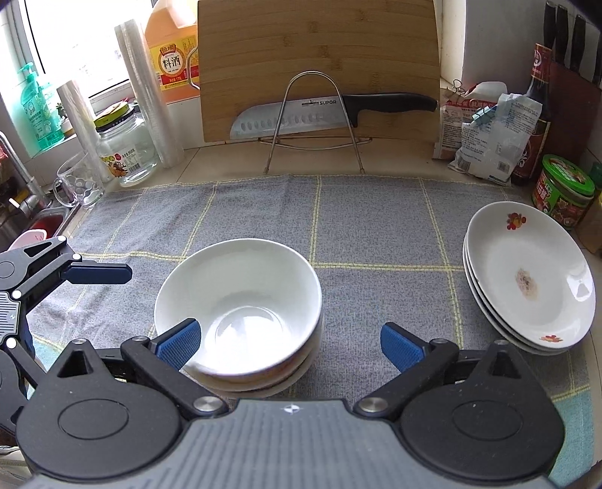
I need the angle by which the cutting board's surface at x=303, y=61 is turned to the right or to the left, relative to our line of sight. left by 7 deg
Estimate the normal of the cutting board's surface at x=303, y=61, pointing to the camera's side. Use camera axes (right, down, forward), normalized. [-0.13, 0.43, -0.89]
